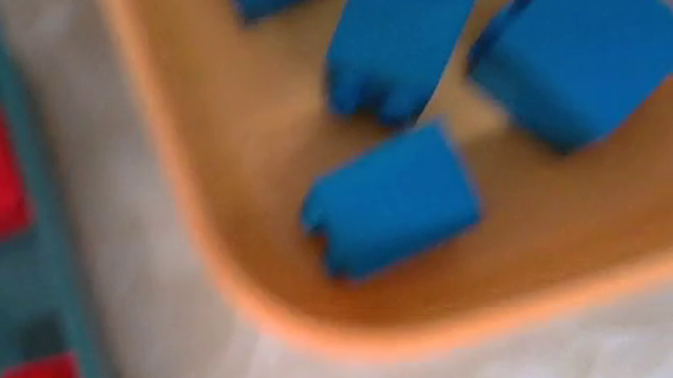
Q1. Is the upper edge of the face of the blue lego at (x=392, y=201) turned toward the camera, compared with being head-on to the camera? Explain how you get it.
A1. Normal (right, down, forward): x=0.04, y=-0.18, z=-0.98
Result: nope

